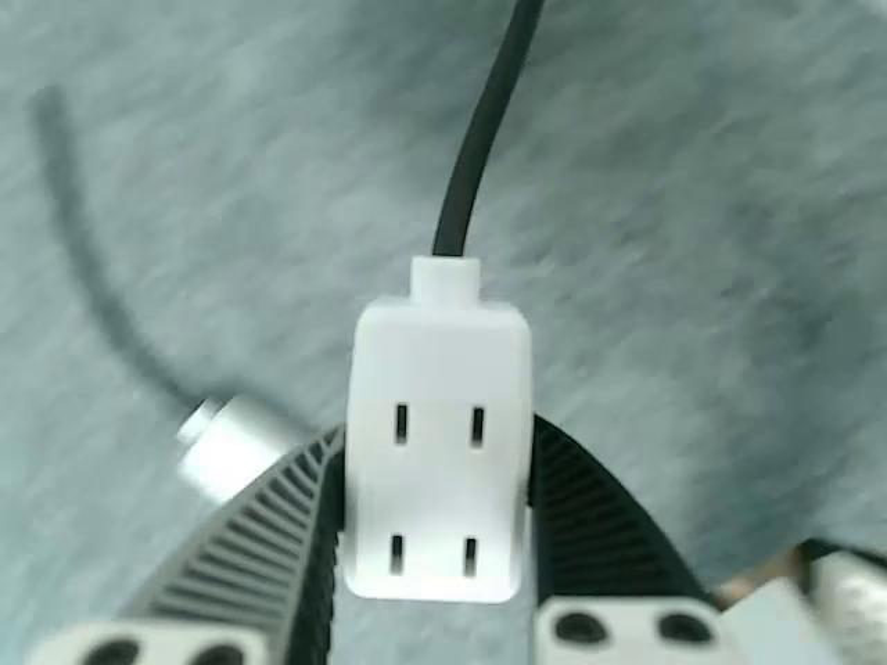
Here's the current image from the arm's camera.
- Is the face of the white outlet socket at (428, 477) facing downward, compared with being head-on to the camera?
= yes
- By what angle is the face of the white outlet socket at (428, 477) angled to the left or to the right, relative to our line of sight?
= left by 3°
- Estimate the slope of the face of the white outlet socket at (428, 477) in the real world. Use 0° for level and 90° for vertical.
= 14°
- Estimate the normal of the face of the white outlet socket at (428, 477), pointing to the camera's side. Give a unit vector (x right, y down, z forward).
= [-0.03, 0.09, -1.00]
